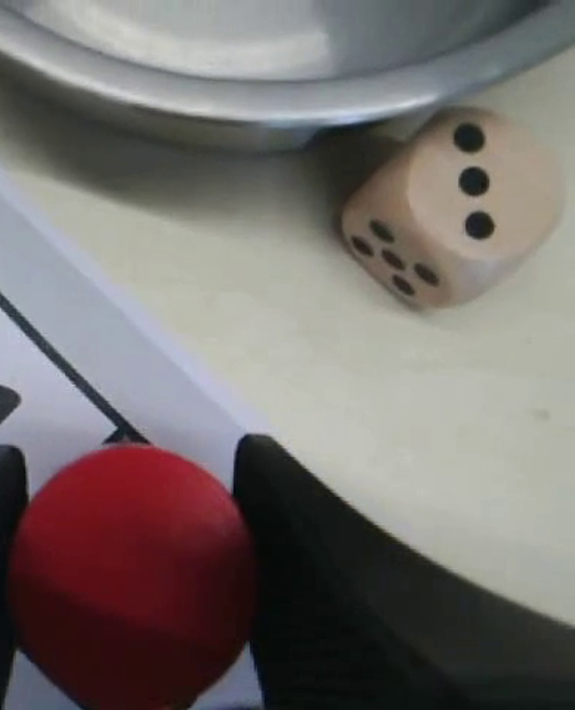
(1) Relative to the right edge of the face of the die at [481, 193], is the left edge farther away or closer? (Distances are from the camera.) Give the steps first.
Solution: Normal (right, down, forward): (0.22, -0.06, -0.97)
Result: Closer.
